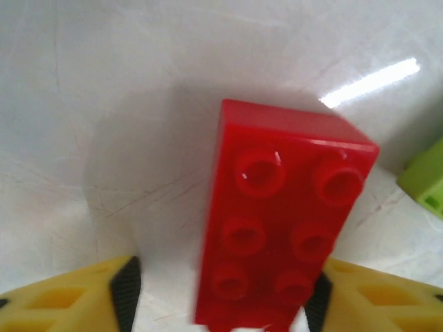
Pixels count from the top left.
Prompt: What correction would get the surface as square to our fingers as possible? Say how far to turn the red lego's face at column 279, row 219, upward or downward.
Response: Turn it up by 1 degree.

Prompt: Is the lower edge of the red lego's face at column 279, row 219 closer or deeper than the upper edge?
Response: Deeper.

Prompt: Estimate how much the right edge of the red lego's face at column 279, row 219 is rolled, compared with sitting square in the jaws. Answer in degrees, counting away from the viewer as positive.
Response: 0

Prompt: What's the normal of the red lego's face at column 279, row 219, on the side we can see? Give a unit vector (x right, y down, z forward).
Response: [0.01, 0.45, -0.89]

